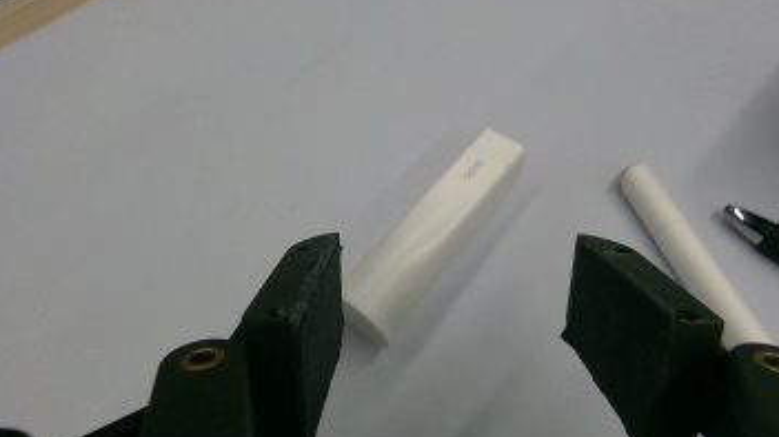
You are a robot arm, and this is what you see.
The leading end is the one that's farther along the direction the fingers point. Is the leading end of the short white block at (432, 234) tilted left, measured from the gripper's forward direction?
Nope

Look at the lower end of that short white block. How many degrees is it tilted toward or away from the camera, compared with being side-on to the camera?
27 degrees toward

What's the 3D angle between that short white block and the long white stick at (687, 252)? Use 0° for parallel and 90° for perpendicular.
55 degrees

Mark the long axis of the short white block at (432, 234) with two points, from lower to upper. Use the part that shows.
(351, 328) and (514, 139)

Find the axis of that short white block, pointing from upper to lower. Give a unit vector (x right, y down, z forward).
[-0.63, 0.67, -0.40]

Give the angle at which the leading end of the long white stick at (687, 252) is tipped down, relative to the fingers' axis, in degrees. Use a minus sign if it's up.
-39

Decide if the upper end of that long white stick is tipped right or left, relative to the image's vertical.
Left

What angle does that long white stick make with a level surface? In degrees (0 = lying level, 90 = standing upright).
2 degrees

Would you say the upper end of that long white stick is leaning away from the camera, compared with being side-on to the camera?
Yep

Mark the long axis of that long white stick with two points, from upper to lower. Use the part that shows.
(625, 168) and (756, 348)

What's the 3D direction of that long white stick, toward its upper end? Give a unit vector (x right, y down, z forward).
[-0.28, -0.78, 0.57]

